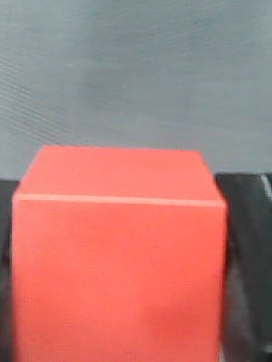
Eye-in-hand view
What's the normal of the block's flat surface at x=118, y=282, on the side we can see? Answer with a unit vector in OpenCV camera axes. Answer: (0.05, 0.37, -0.93)
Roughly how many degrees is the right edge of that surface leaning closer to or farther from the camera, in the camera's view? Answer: 1 deg farther from the camera.
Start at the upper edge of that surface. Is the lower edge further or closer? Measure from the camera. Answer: Further.
